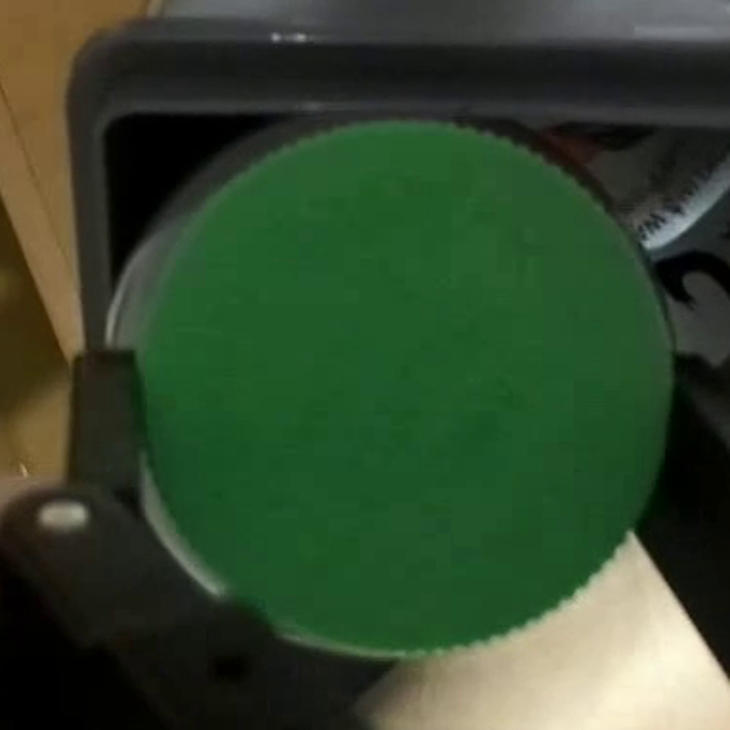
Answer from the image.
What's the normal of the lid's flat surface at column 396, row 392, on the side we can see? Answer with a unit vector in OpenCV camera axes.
[0.06, 0.15, -0.99]
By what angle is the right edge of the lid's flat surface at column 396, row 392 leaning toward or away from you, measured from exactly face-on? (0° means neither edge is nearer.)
5° away from me
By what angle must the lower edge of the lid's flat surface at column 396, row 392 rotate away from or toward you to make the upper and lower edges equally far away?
turn it 10° toward me
